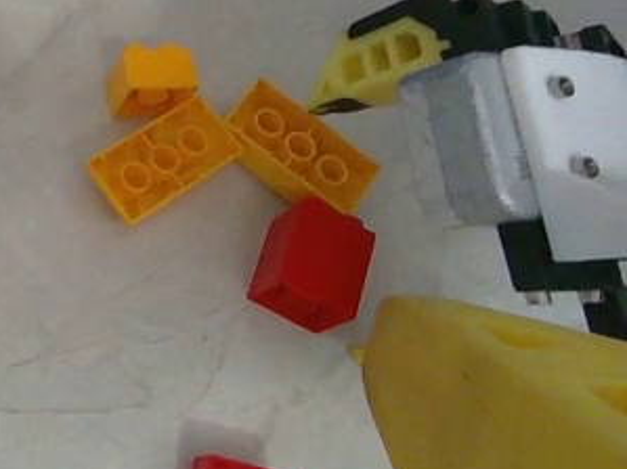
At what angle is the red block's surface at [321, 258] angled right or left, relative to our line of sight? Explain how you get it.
Normal (right, down, forward): (0.46, -0.27, -0.85)
Result: 29 degrees right.

